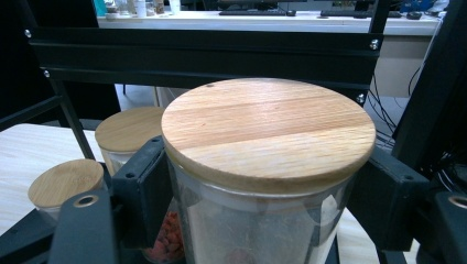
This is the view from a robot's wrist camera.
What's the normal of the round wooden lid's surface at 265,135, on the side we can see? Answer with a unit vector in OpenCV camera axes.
x=0.01, y=-0.84, z=-0.55

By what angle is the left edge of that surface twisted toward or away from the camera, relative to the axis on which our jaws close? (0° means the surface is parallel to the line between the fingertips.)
0 deg

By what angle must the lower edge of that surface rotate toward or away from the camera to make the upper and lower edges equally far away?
turn it 56 deg away from the camera

